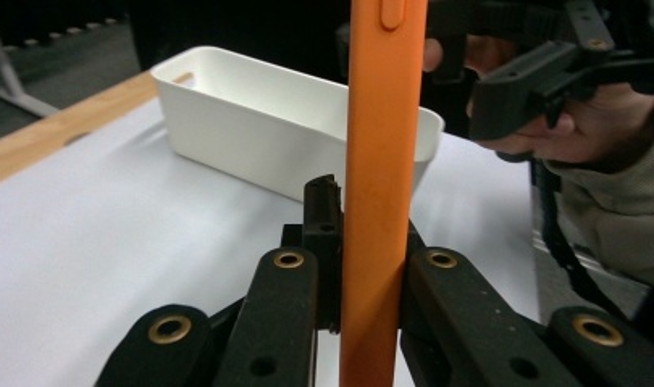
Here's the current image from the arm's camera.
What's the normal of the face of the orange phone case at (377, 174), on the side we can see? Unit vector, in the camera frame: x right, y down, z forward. x=0.00, y=0.27, z=-0.96
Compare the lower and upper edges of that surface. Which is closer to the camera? The upper edge
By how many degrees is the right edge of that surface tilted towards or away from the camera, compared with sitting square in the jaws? Towards the camera by 2°
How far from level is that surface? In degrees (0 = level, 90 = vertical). 64°
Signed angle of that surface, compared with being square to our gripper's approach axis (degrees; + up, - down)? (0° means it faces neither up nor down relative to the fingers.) 2
